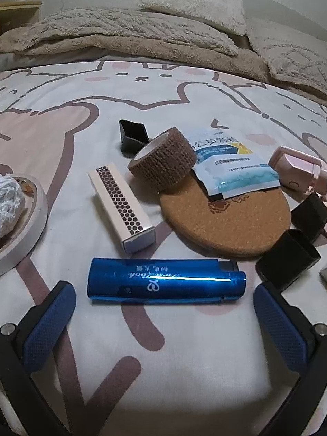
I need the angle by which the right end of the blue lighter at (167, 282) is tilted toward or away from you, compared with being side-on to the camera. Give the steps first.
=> Ends: right (246, 277); left (87, 282)
Axis, left to right (right, down, forward): (1.00, -0.01, 0.07)
Result: 5 degrees away
